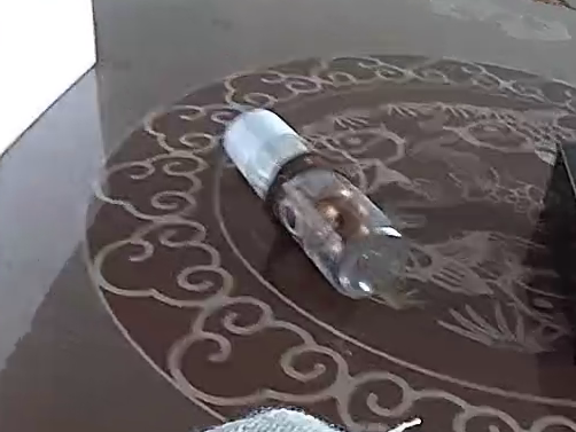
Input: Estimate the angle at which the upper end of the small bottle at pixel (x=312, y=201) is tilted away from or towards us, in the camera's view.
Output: Away from us by 46°
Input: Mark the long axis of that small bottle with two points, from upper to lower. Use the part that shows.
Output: (x=233, y=121) and (x=390, y=283)
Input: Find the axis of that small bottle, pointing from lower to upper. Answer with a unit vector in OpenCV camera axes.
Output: [-0.47, -0.53, 0.71]
